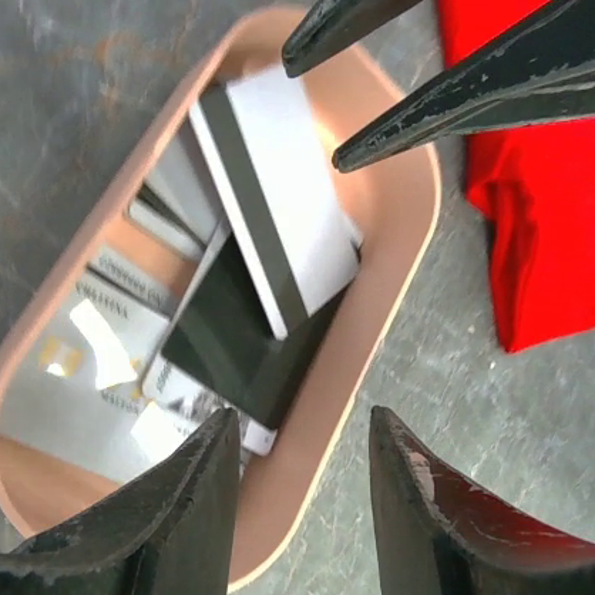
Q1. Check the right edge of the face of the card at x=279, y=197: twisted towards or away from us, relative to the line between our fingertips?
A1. away

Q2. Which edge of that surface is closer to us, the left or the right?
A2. the left edge

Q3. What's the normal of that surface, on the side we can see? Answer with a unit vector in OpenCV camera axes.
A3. (0.74, 0.03, -0.67)

